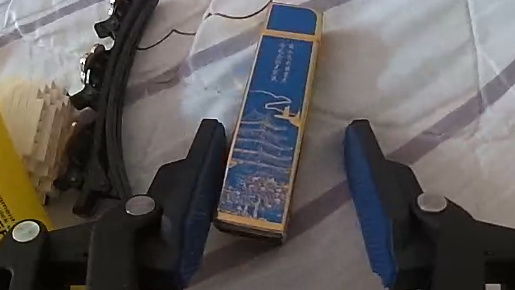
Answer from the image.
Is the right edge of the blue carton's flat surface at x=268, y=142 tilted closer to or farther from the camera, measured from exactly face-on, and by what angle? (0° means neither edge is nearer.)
closer by 1°
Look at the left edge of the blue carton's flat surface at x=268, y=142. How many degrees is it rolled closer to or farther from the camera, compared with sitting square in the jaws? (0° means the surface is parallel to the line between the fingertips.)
0°
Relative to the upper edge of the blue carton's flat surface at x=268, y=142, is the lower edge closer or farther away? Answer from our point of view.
closer
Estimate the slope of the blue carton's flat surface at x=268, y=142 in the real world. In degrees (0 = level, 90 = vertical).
3°
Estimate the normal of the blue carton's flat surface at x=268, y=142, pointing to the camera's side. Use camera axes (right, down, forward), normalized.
x=-0.05, y=-0.34, z=-0.94
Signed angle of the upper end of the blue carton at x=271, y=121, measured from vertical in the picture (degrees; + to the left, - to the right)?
-12
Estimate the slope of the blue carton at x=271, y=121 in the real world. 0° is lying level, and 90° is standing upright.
2°
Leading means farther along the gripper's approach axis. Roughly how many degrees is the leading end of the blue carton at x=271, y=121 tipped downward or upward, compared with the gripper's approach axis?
up by 39°
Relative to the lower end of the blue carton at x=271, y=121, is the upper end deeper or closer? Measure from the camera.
deeper
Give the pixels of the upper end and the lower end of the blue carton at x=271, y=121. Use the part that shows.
x=296, y=6 and x=247, y=235
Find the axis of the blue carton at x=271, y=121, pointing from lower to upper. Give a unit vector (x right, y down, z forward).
x=0.21, y=-0.92, z=0.33
